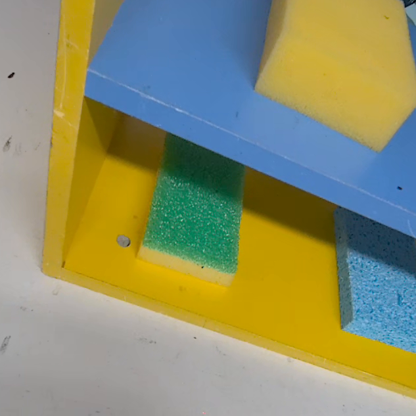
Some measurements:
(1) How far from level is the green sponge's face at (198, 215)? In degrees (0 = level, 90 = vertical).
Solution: 1 deg
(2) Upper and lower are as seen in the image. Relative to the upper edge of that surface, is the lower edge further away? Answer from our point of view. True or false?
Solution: false
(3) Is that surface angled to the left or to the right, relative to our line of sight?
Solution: to the right
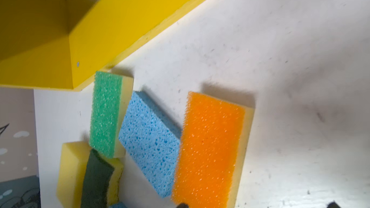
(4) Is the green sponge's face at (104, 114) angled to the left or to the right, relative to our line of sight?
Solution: to the left
